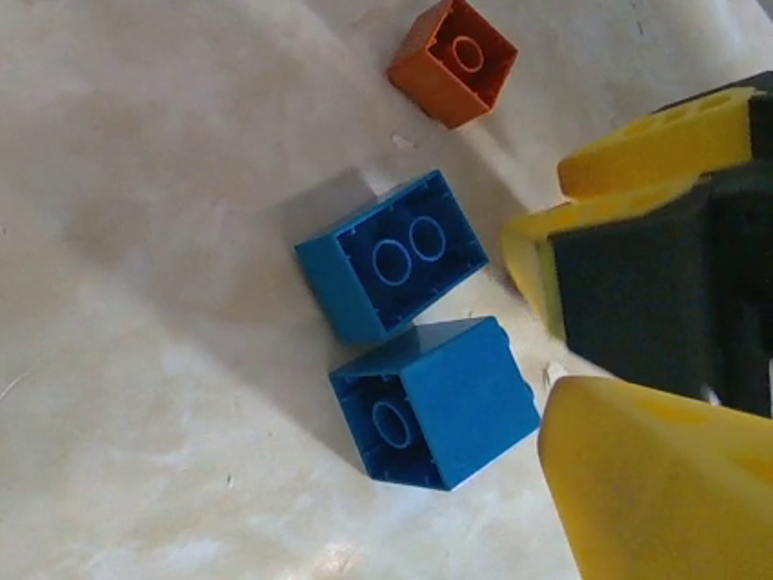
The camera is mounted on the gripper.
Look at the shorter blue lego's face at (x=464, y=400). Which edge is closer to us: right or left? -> left
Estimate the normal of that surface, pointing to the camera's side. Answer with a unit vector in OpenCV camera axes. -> [0.62, -0.16, -0.77]
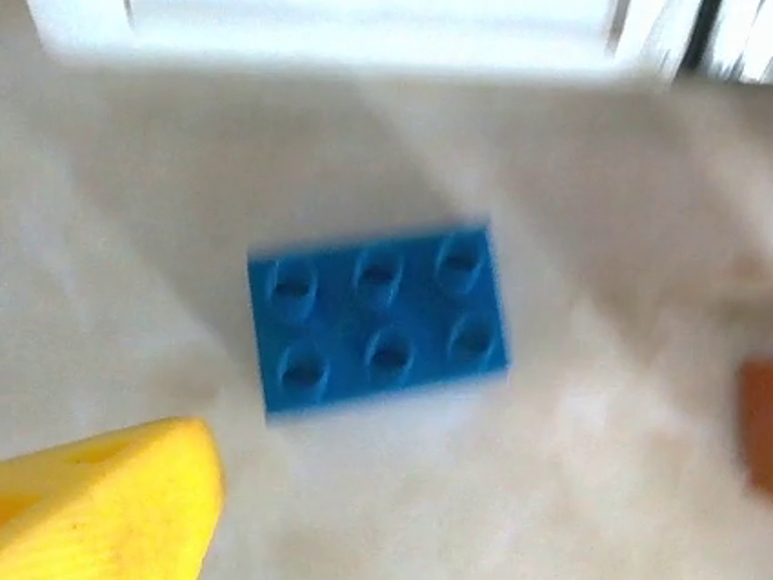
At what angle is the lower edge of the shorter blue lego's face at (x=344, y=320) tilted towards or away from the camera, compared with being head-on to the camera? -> 0°
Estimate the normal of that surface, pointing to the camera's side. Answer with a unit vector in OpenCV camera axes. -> [0.02, -0.03, -1.00]
